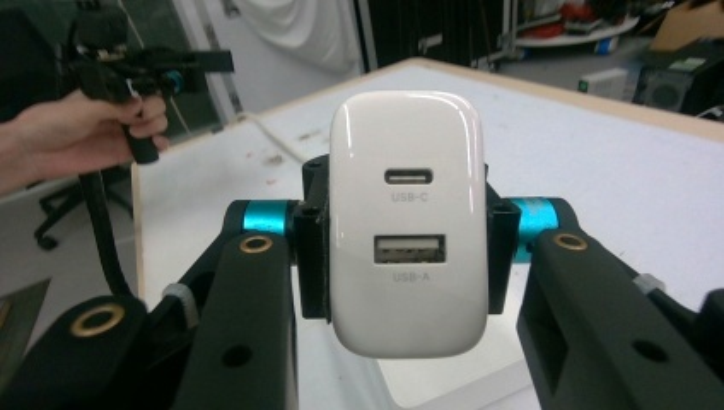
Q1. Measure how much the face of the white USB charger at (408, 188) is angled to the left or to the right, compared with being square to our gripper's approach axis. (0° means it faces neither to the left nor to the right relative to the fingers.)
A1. 2° to the left

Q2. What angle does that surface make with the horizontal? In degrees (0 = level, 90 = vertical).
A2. 52°

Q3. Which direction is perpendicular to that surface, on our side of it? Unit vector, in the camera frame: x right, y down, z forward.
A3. (-0.02, -0.06, -1.00)

